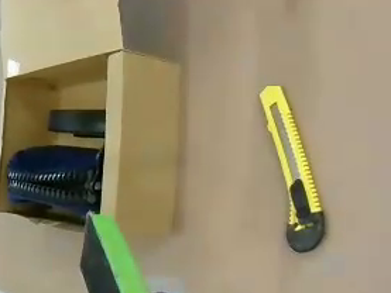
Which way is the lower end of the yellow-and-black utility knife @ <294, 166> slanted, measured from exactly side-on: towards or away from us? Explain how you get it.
Ends: lower <314, 249>; upper <268, 86>
Axis, upper to lower (right, down, forward): x=0.25, y=0.92, z=-0.32
Result: towards us
